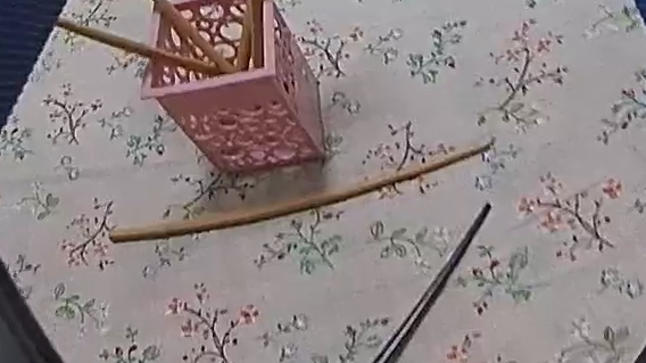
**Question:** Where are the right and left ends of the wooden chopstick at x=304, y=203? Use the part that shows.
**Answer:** x=492, y=143 and x=110, y=237

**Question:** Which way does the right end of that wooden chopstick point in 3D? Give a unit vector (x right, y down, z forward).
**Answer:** [0.94, -0.29, -0.18]

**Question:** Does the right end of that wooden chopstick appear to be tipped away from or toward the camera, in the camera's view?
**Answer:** toward

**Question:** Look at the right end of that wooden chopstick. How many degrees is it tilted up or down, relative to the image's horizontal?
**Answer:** 14° up

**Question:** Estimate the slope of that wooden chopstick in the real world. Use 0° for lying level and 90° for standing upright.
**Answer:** 1°

